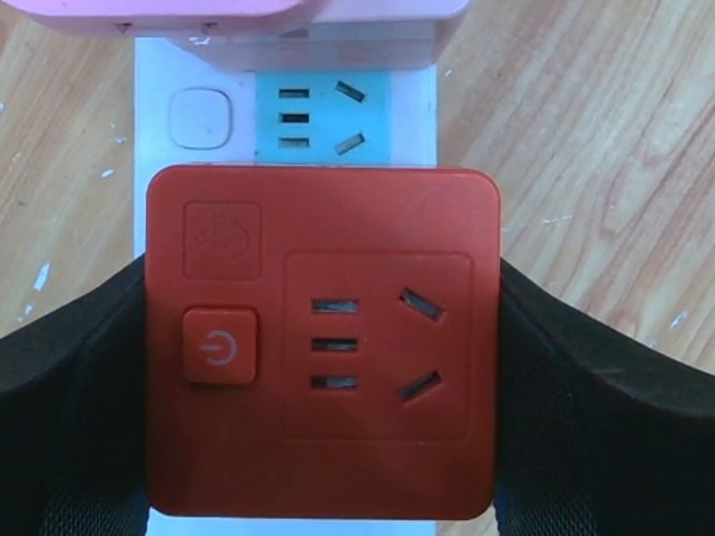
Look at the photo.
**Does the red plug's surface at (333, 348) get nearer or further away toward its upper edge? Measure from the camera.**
Nearer

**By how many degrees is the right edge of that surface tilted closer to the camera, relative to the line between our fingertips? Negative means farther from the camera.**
-1

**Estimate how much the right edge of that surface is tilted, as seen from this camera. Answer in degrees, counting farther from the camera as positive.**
1

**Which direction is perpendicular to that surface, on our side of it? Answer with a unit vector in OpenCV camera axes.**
(0.05, 0.15, -0.99)

